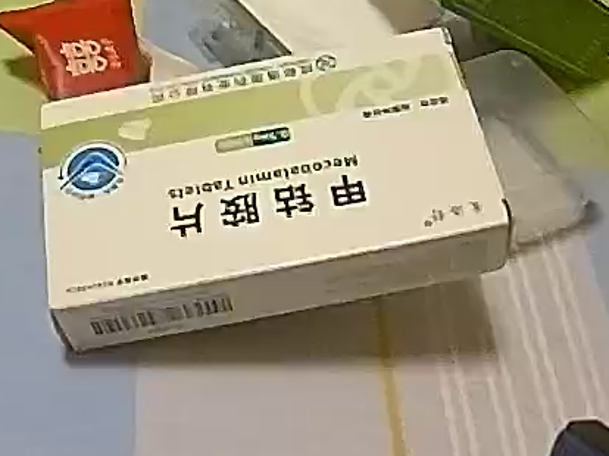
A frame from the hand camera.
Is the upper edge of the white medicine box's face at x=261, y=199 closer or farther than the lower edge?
farther
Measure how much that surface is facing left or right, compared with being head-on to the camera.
left by 7°
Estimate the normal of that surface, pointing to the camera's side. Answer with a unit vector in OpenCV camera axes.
x=-0.07, y=-0.53, z=-0.84
